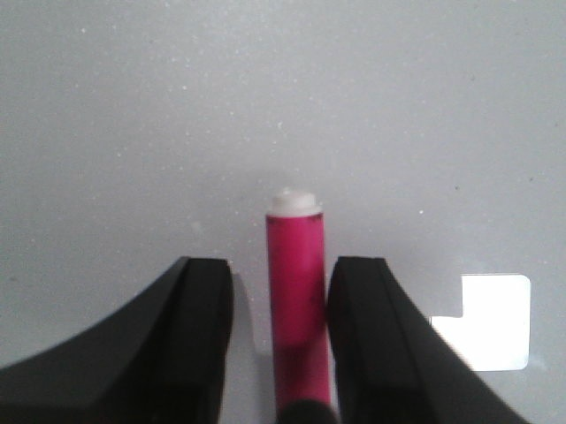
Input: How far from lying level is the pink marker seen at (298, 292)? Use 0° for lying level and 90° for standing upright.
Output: 3 degrees
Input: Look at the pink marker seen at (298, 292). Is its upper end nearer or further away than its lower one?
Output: Nearer
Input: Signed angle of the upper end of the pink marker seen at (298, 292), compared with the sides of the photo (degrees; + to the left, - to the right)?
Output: 3
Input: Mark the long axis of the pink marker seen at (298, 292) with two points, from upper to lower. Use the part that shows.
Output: (292, 189) and (304, 409)
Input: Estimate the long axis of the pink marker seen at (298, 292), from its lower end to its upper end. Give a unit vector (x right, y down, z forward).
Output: [-0.06, -0.98, -0.17]
